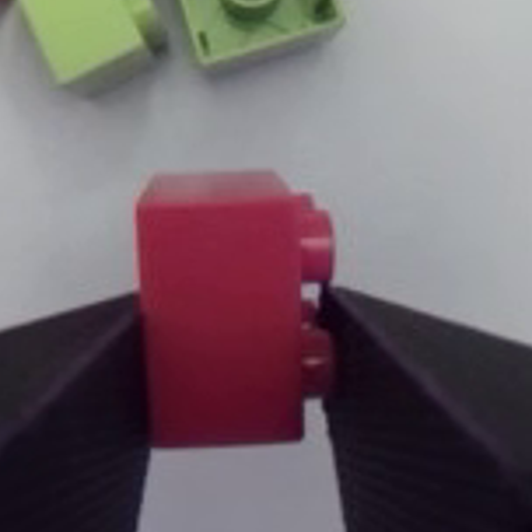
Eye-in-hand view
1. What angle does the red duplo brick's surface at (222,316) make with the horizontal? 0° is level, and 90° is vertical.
8 degrees.
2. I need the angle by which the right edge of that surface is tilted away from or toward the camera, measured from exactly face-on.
0 degrees.
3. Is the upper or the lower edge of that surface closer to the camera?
Upper.
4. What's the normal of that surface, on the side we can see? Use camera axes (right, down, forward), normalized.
[0.05, 0.25, -0.97]
